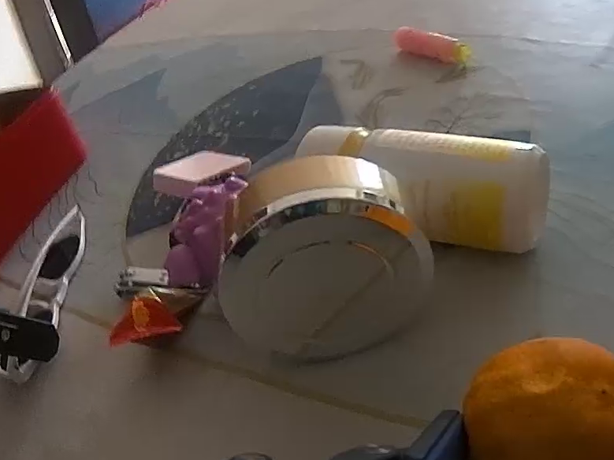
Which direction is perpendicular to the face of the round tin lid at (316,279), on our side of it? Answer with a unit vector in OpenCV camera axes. [0.01, 0.55, -0.84]
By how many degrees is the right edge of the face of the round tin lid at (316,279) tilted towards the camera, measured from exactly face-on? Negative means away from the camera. -2
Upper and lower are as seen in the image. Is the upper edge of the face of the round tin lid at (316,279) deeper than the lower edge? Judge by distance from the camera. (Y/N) N
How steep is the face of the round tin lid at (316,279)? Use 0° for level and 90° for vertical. 82°
